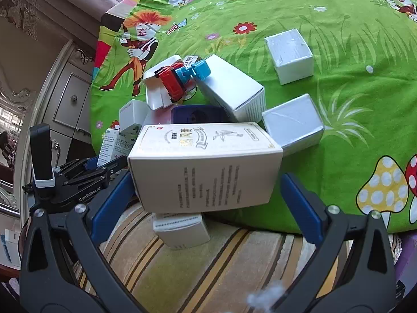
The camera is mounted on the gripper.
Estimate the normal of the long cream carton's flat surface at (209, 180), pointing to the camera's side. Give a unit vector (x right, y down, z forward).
[0.13, 0.52, -0.84]
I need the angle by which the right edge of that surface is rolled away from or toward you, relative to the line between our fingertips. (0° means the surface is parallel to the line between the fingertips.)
7° away from me
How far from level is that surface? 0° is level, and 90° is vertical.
57°
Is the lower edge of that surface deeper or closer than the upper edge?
Deeper
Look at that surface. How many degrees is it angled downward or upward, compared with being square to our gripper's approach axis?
5° downward
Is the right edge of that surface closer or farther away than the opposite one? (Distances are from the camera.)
Farther away
